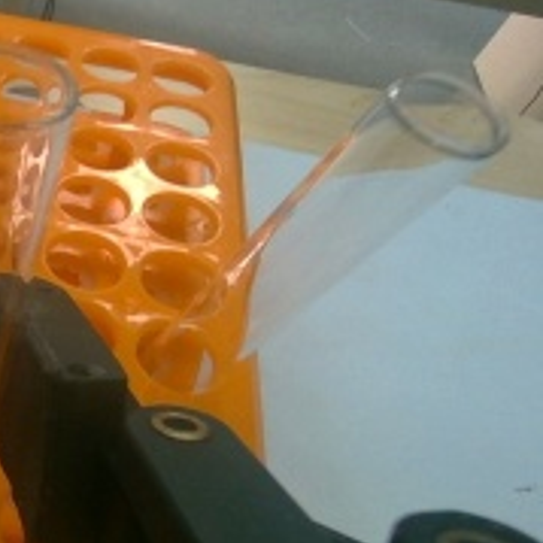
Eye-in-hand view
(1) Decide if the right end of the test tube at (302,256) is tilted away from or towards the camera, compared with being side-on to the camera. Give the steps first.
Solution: Ends: right (474,86); left (168,389)
Axis, left to right (right, down, forward): [0.42, -0.50, -0.75]
Result: Towards the camera.
